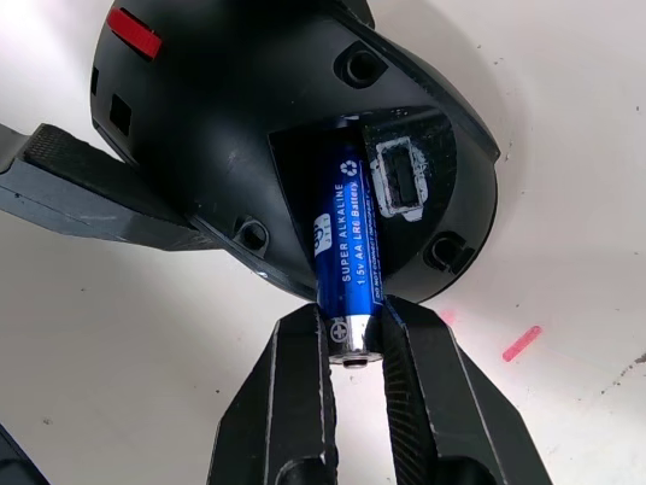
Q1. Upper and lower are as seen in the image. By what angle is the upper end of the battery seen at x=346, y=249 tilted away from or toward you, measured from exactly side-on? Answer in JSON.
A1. {"direction": "away", "degrees": 15}

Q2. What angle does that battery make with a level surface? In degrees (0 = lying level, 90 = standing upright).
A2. 18 deg.

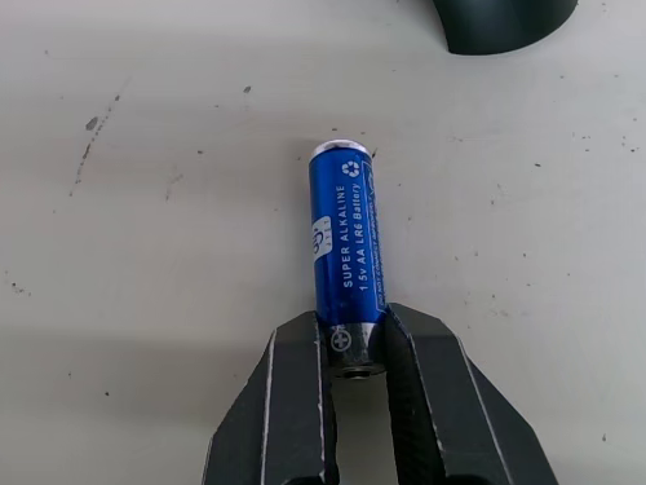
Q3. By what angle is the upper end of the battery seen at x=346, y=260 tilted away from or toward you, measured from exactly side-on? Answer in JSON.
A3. {"direction": "away", "degrees": 25}

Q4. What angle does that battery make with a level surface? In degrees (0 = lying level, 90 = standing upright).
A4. 1 deg.

